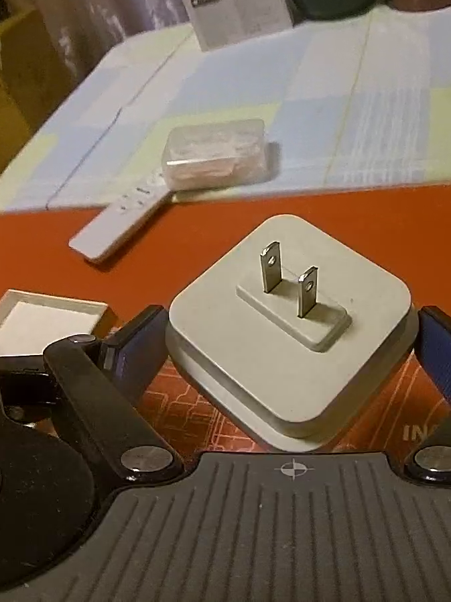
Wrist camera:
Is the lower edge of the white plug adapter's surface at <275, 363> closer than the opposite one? Yes
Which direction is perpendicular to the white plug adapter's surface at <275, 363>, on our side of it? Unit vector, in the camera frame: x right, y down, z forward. [-0.18, -0.62, -0.76]
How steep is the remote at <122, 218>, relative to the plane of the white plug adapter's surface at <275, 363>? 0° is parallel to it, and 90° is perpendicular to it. 2°
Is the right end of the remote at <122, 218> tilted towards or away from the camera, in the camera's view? Away from the camera
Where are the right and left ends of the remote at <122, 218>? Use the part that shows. <165, 178> and <80, 258>
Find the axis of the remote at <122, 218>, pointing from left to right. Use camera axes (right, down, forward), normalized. [0.59, -0.71, 0.39]
